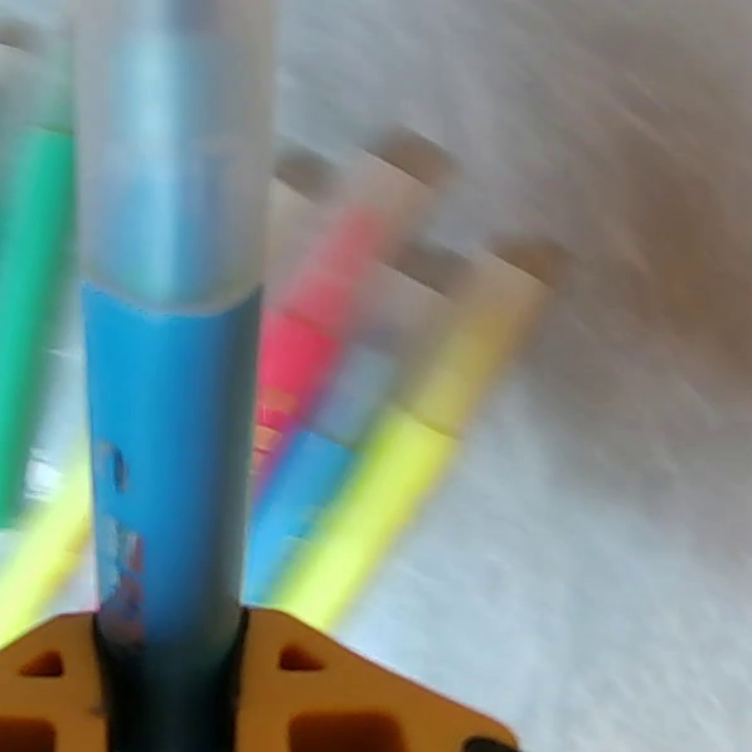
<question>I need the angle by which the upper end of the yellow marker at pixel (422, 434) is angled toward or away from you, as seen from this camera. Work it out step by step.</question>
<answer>Ends: upper (533, 235); lower (296, 622)
Axis, lower to upper (right, down, forward): [0.52, -0.85, 0.05]
Result: away from me by 2°</answer>
